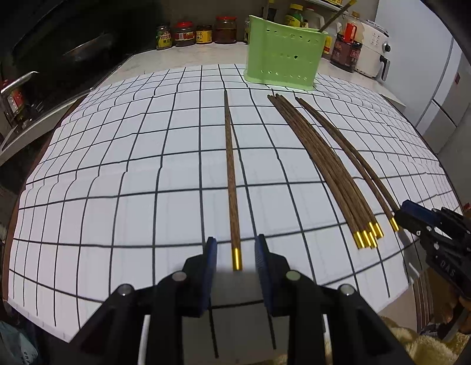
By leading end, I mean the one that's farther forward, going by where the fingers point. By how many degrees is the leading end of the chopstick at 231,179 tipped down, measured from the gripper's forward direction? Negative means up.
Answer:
-43
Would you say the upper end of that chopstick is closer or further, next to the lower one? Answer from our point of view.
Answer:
Further
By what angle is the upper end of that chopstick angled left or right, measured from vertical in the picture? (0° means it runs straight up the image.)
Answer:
Left by 4 degrees
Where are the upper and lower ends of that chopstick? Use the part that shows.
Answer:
225,89 and 237,270
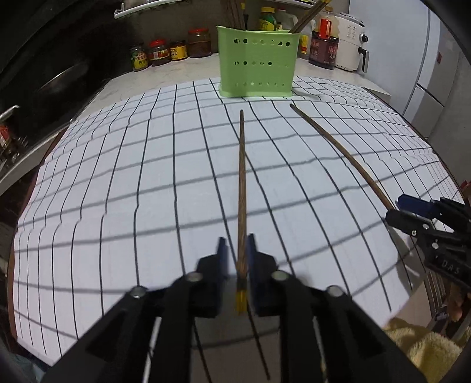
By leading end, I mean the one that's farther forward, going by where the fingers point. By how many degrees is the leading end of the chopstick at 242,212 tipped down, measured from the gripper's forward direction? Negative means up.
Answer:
-40
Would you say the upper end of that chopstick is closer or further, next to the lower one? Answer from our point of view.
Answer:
Further
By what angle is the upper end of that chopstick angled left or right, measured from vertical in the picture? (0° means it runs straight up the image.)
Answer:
0 degrees
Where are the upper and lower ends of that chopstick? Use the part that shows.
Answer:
241,110 and 241,314
